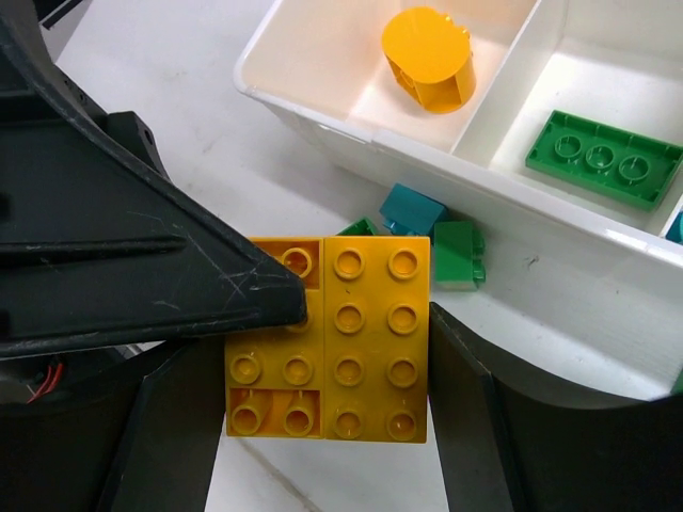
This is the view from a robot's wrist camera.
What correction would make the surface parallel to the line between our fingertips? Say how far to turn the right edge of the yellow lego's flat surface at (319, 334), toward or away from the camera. turn it away from the camera by 2 deg
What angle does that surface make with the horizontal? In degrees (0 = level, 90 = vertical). 25 deg
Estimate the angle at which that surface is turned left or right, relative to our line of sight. left by 5 deg
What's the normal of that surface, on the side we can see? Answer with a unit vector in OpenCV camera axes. (-0.04, 0.00, -1.00)
